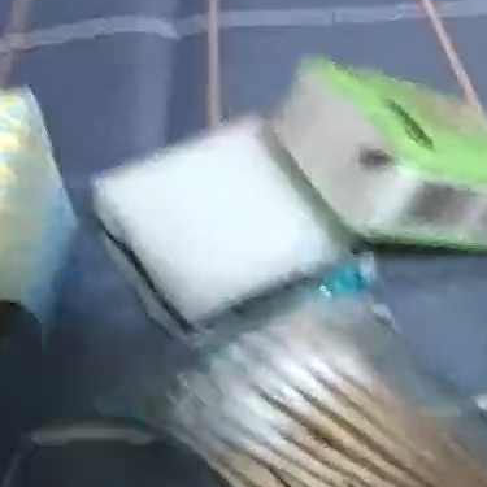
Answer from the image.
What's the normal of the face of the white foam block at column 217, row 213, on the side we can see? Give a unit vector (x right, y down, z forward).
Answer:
(-0.08, -0.63, -0.77)
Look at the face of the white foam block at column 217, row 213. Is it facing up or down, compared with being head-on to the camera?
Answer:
Up
